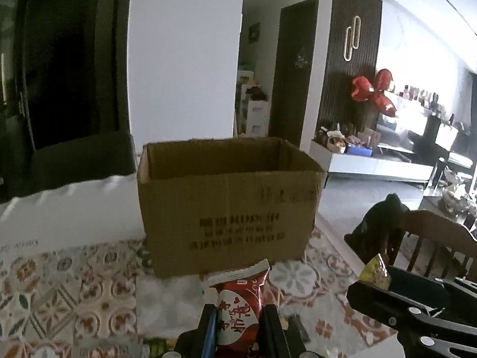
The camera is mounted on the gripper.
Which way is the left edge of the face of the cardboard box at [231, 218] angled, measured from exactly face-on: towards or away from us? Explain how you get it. Normal (right, down, forward): (0.24, 0.44, -0.87)
Result: Towards.
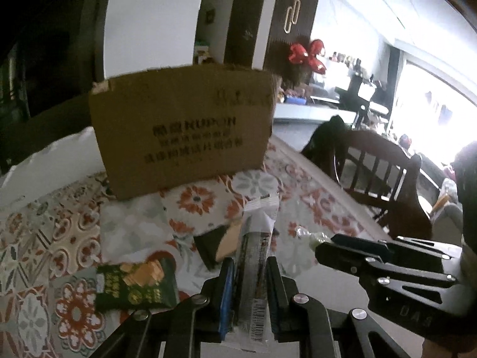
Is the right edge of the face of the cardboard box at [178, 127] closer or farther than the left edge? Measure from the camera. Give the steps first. Normal (right, down, forward): (0.43, 0.60, -0.67)
Result: Farther.
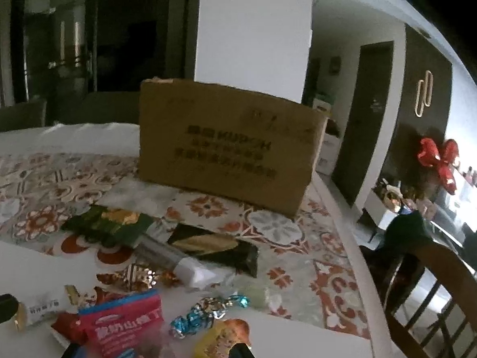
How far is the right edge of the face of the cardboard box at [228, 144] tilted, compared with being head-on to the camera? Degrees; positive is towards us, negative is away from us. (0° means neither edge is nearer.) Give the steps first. Normal (right, down, forward): (-0.10, 0.37, -0.92)
Result: 7
